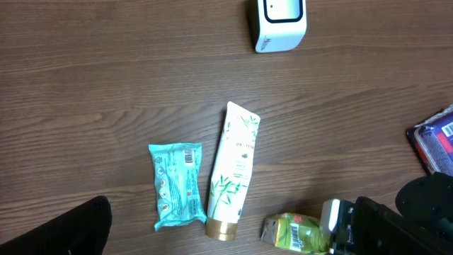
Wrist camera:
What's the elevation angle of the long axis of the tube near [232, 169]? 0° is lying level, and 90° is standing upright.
2°.
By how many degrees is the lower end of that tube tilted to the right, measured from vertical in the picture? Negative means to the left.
-11
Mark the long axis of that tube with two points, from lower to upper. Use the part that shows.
[218, 239] and [244, 104]
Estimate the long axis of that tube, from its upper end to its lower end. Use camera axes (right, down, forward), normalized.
x=-0.19, y=0.95, z=-0.25
